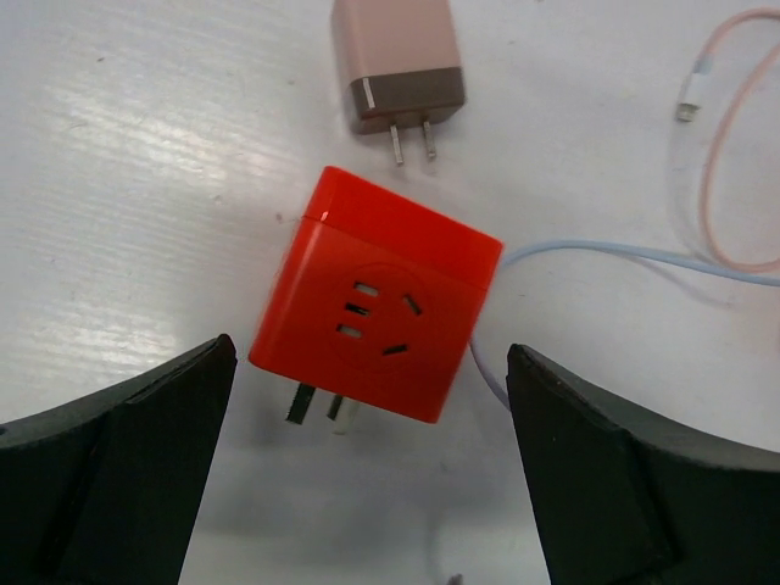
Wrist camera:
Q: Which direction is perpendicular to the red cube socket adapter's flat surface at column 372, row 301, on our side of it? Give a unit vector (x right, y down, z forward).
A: x=0.26, y=0.10, z=-0.96
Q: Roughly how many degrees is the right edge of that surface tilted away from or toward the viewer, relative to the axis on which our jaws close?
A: away by 15 degrees
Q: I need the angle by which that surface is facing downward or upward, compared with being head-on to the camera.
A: down by 7 degrees
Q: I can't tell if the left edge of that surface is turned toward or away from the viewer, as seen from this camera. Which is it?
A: toward
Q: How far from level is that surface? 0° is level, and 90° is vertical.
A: 2 degrees
